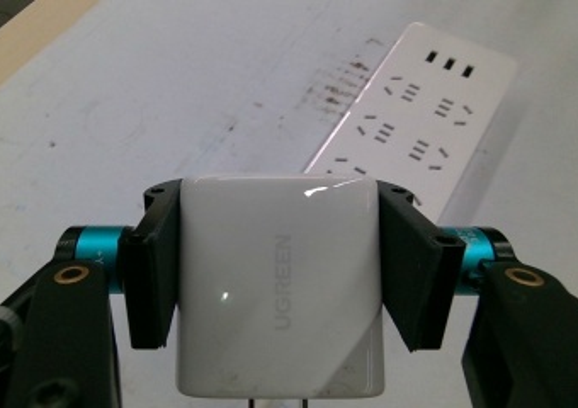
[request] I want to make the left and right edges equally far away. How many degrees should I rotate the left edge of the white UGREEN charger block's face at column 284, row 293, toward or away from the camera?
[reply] Turn it 4° away from the camera
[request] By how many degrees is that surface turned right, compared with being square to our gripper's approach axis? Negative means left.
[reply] -3
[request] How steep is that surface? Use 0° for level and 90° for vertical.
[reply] 16°
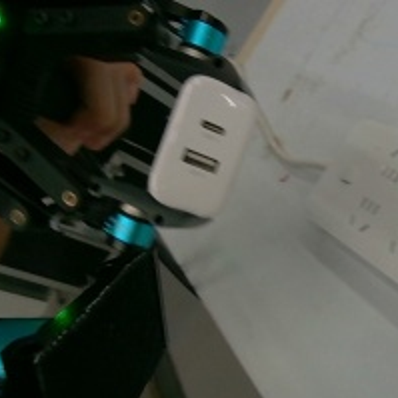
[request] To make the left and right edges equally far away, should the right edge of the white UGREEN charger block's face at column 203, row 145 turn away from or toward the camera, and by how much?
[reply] Turn it 4° toward the camera
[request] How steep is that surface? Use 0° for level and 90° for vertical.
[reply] 70°
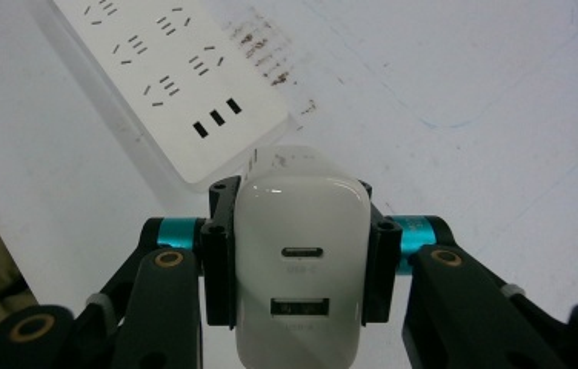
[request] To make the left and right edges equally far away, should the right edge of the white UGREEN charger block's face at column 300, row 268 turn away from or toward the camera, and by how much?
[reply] Turn it 8° toward the camera
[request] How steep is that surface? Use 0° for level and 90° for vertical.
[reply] 26°
